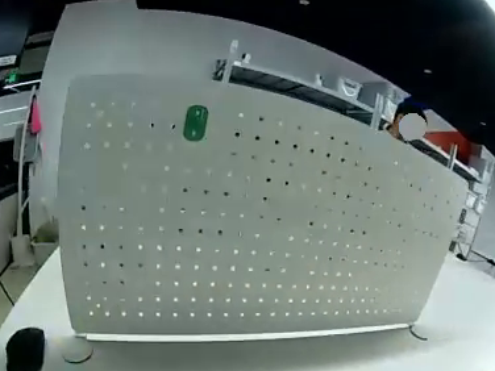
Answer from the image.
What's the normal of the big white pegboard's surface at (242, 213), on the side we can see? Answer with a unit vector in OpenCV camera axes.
[0.25, 0.15, -0.96]
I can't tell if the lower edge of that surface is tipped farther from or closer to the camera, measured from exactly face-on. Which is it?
farther
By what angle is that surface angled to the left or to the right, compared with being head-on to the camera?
right by 14°
